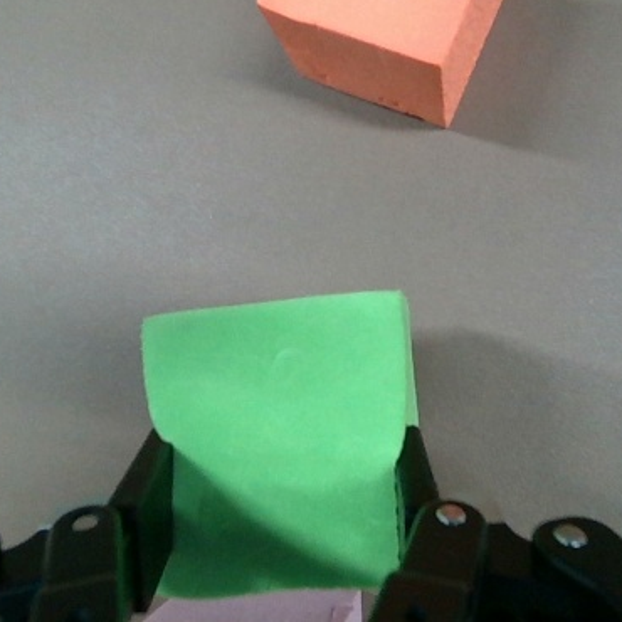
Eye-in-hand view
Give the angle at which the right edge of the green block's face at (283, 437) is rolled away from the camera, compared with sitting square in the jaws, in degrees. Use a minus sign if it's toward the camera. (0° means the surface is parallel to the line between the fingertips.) -8
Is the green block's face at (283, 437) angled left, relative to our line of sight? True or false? True.
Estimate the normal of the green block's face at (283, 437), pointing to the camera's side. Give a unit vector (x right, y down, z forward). x=-0.16, y=-0.01, z=-0.99
